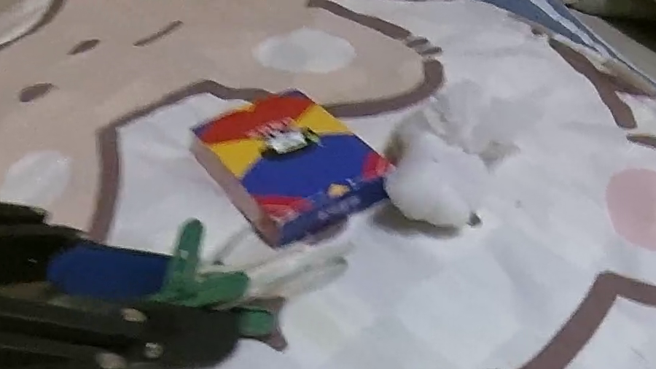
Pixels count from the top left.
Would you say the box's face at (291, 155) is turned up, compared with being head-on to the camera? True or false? True.
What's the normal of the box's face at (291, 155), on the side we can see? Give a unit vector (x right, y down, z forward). x=0.01, y=-0.77, z=-0.64
